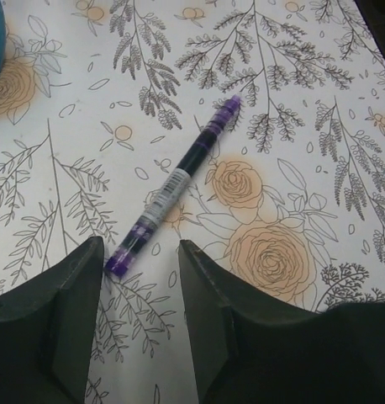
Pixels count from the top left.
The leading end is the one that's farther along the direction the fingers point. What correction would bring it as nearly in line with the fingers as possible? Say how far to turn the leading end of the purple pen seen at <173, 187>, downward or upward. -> turn it 16° down
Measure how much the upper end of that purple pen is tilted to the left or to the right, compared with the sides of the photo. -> 35° right
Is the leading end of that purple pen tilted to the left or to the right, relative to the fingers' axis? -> right
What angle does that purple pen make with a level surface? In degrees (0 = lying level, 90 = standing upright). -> 1°
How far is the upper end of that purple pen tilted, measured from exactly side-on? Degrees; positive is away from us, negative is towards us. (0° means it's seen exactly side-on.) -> 28
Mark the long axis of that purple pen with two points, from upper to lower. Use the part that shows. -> <237, 95> and <112, 273>
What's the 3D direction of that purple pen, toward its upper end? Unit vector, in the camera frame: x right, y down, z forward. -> x=0.50, y=-0.76, z=0.42
